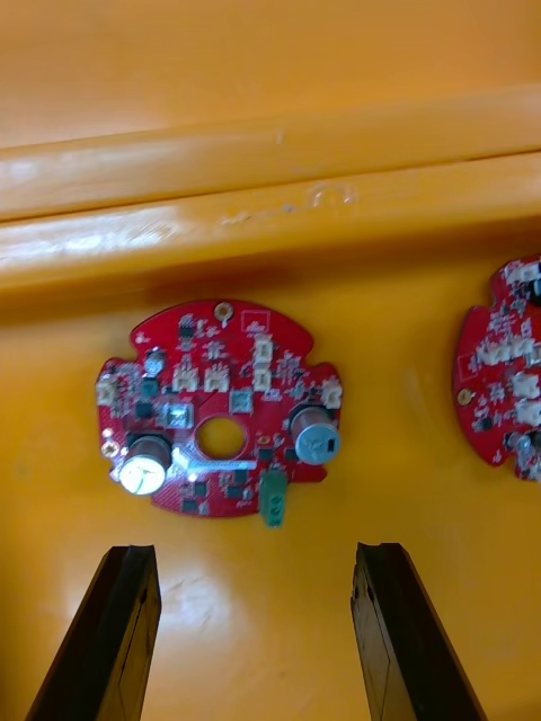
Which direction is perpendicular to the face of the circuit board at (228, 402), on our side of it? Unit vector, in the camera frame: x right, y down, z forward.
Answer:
(0.09, 0.33, -0.94)
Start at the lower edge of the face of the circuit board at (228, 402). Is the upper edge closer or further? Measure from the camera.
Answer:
Closer
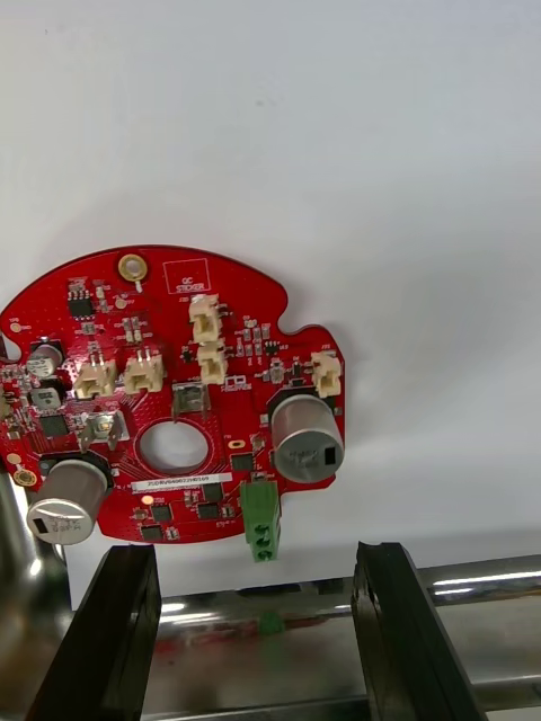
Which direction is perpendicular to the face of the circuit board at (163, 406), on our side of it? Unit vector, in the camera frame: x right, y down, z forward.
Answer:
(0.09, 0.46, -0.88)
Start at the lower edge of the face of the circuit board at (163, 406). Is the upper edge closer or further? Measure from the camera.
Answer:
Closer
